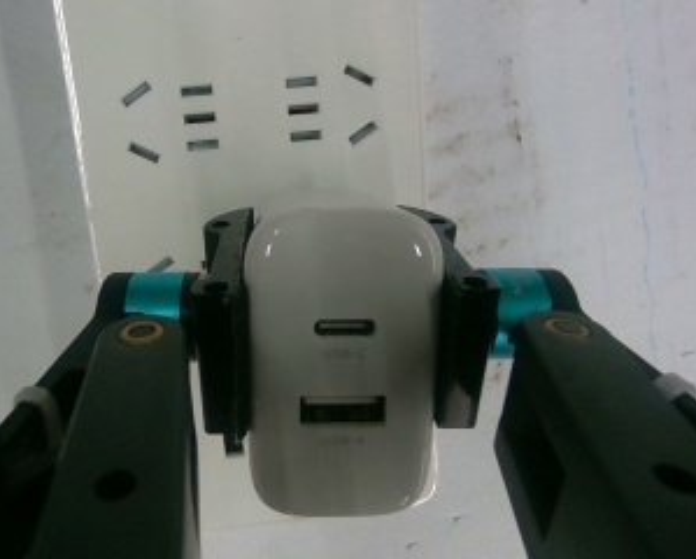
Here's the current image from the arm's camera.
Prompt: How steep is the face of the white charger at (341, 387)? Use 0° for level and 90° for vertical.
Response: 7 degrees.

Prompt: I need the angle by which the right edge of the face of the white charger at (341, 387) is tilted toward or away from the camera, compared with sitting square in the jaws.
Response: 1 degree toward.

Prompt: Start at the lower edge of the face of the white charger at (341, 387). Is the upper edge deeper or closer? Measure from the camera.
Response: Closer.

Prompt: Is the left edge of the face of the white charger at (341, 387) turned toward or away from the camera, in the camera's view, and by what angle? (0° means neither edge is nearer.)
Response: 6 degrees toward.

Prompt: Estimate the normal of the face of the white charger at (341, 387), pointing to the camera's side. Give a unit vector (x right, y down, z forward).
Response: (0.11, 0.26, -0.96)

